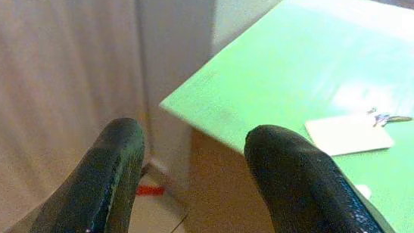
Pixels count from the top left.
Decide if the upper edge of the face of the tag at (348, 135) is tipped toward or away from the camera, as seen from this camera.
Away
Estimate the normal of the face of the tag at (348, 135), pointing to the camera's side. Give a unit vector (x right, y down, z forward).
x=0.02, y=-0.70, z=-0.71
